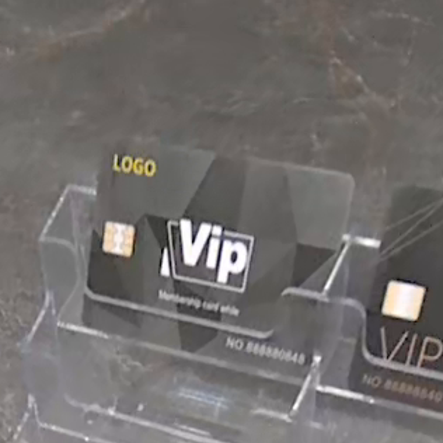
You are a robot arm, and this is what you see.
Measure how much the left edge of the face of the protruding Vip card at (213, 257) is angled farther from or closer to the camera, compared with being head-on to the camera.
21 deg farther
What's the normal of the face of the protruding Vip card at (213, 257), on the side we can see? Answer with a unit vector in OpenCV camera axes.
[-0.36, -0.03, -0.93]
